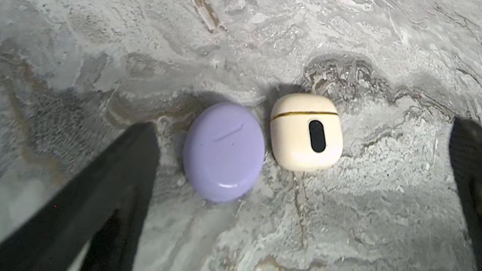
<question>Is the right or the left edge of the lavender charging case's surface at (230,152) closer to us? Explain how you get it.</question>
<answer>Normal (right, down, forward): [0.36, -0.15, -0.92]
Result: left</answer>
